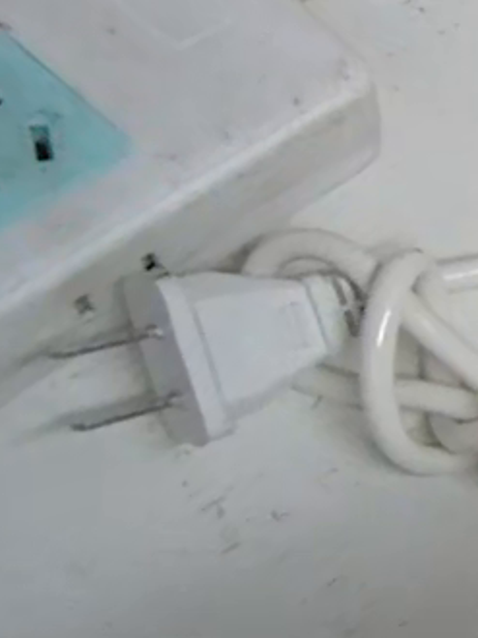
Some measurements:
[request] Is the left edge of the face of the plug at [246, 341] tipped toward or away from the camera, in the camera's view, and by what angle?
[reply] 18° toward
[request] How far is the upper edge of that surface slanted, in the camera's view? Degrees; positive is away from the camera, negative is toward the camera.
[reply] 3
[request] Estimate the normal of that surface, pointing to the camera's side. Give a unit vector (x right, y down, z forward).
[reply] x=0.31, y=-0.06, z=-0.95
